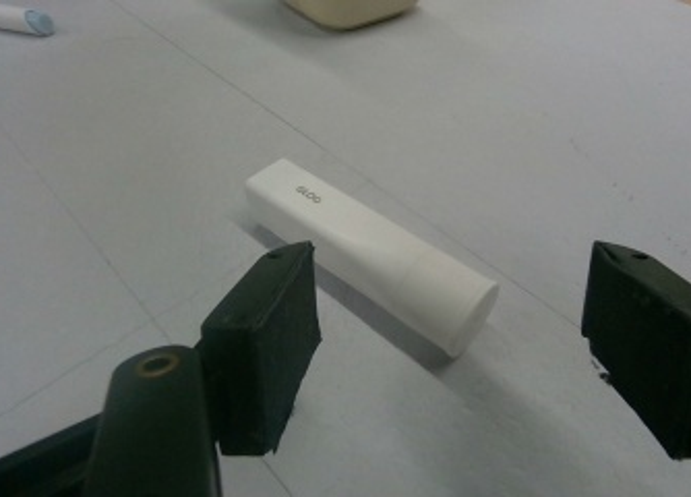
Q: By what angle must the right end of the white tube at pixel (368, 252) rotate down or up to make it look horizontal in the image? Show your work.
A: Ends: right (479, 330); left (254, 170)
Result: Turn it up by 35 degrees.
